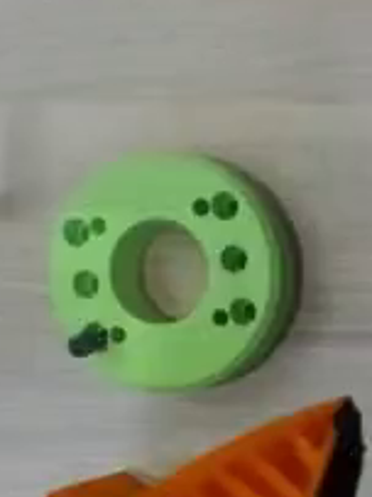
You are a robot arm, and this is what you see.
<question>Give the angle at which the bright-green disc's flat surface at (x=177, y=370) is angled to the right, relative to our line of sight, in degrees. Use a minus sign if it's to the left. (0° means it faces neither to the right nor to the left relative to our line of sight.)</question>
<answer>-28</answer>
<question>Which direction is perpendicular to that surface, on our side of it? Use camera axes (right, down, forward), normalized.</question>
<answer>(-0.45, -0.07, -0.89)</answer>
